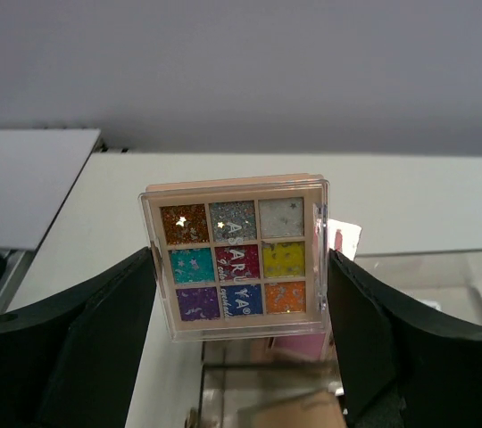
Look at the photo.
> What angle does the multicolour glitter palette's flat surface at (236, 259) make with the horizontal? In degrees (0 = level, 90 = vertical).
54°
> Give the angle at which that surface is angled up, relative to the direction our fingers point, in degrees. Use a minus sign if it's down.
33
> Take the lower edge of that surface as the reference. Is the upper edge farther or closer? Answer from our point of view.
closer
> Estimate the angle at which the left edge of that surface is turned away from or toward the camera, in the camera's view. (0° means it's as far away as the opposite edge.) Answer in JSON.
{"direction": "none", "degrees": 0}
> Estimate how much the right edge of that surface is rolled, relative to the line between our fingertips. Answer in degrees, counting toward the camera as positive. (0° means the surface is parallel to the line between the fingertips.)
-3
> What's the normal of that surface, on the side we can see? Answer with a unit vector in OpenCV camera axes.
[0.00, 0.29, -0.96]
